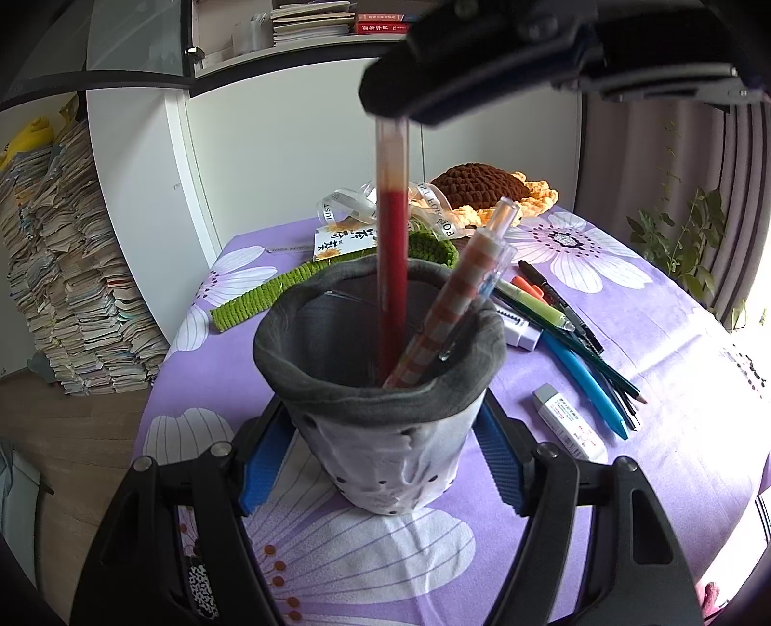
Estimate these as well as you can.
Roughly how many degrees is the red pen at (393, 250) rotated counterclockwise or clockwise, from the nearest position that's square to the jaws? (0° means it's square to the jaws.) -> 0°.
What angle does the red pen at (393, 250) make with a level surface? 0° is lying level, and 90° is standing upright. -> 81°.
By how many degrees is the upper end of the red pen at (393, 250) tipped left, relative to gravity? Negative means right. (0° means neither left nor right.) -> -5
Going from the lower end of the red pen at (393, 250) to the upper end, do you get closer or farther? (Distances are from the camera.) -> Closer.
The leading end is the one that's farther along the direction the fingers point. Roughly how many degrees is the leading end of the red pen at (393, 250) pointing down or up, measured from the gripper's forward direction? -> Down by 75°.
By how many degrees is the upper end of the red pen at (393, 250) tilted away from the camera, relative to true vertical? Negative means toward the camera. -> 8
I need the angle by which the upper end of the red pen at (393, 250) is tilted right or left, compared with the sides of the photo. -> Right by 1°.
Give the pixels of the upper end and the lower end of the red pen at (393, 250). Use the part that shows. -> (394, 117) and (390, 385)
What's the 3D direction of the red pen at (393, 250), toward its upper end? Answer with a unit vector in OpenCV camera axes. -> x=0.00, y=-0.87, z=-0.50
